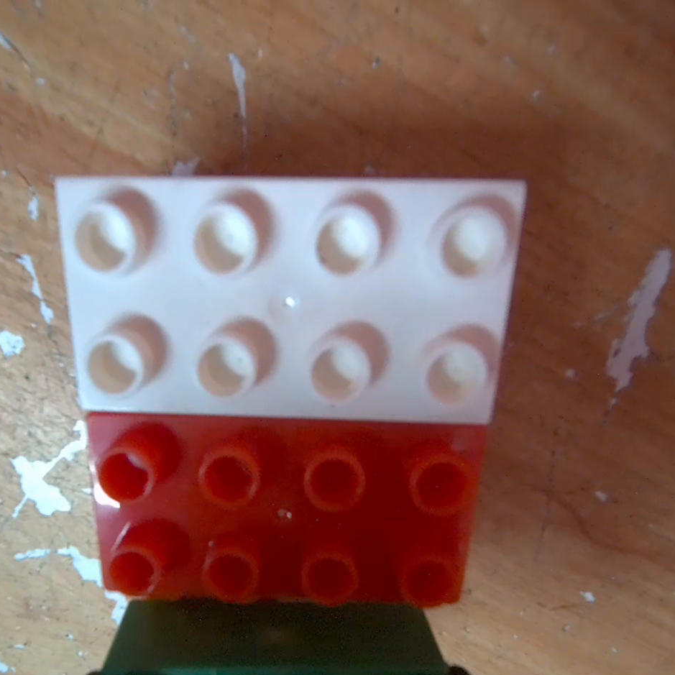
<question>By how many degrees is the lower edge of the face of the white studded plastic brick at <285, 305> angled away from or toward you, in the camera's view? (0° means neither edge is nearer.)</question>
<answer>5 degrees away</answer>
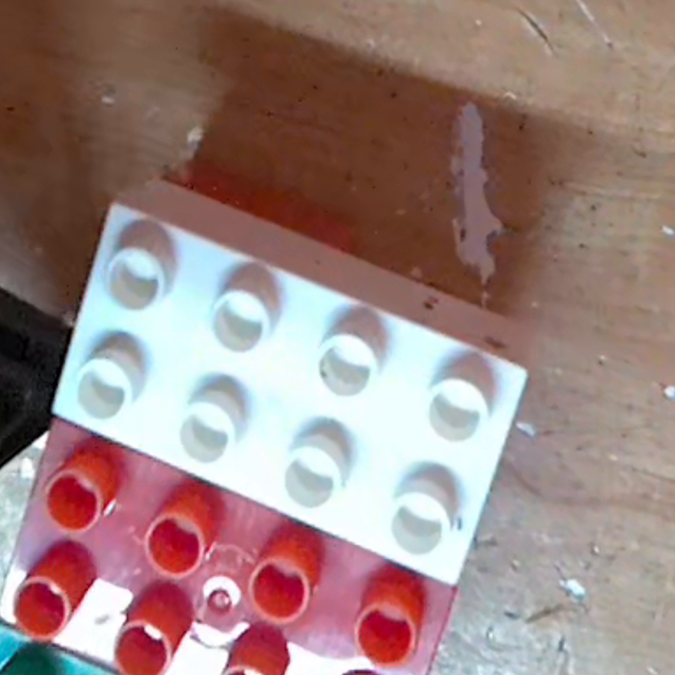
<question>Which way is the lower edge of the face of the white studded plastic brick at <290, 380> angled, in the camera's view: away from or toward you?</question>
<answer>away</answer>
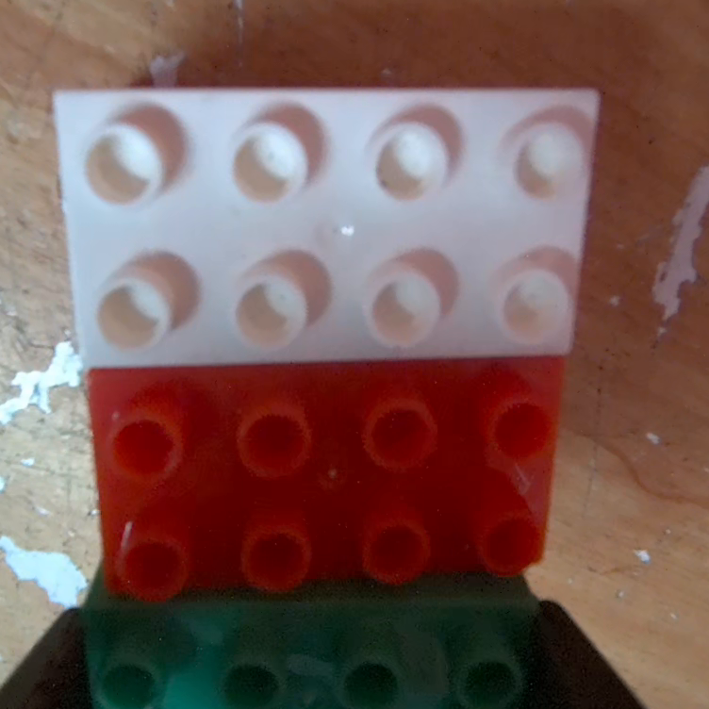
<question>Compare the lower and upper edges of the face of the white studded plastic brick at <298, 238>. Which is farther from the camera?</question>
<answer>lower</answer>
